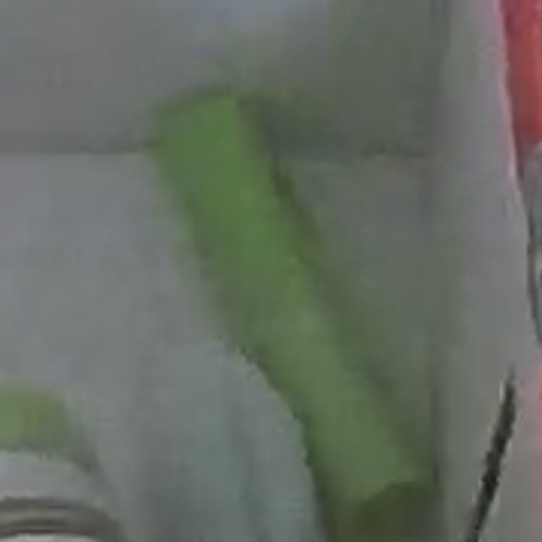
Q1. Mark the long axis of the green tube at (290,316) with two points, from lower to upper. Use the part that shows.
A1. (394,532) and (182,102)

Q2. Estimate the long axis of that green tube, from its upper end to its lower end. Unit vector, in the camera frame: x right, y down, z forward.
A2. [0.37, 0.74, -0.56]

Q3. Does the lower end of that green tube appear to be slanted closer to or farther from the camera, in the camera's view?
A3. closer

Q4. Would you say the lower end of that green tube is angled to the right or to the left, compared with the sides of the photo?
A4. right

